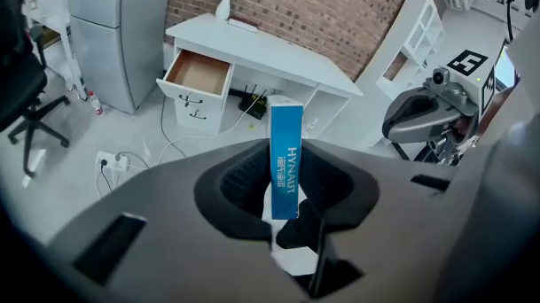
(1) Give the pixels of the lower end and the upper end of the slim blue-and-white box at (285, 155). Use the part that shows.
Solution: (282, 219) and (287, 98)
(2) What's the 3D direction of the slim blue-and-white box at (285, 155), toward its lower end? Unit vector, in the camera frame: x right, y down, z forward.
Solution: (-0.01, 0.85, 0.52)
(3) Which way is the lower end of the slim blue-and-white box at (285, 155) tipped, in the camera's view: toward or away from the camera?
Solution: Away from the camera.
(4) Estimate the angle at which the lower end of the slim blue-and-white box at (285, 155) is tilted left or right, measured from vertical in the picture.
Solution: Left by 3°.
